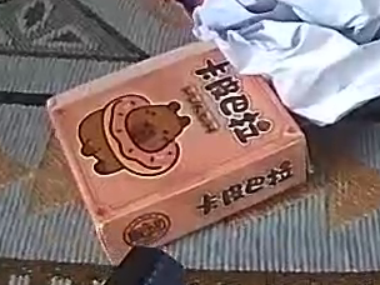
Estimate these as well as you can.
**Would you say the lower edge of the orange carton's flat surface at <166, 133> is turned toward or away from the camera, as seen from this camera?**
toward the camera

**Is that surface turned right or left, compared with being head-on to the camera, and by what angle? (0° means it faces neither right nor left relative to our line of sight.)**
12° left

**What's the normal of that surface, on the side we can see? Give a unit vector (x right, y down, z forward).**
x=-0.14, y=-0.64, z=-0.76

